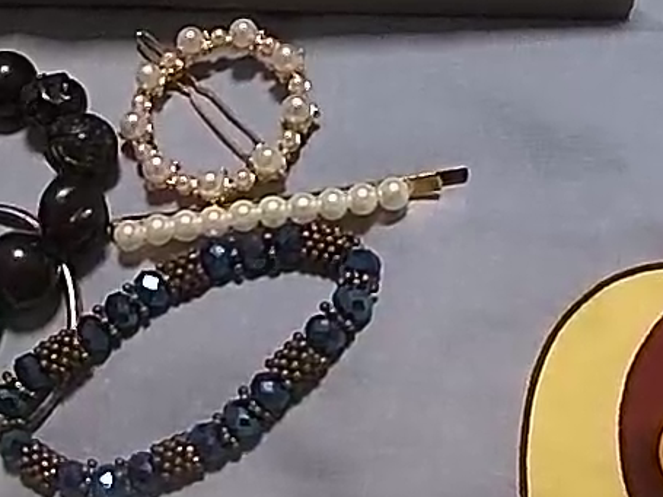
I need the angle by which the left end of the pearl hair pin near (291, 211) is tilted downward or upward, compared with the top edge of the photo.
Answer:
9 degrees down
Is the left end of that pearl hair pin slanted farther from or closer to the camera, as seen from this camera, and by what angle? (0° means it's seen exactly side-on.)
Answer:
4 degrees farther
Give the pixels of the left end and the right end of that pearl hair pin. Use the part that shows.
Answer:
(112, 235) and (470, 181)
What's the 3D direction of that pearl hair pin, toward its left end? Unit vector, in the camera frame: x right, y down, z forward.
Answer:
(-0.99, 0.16, 0.03)
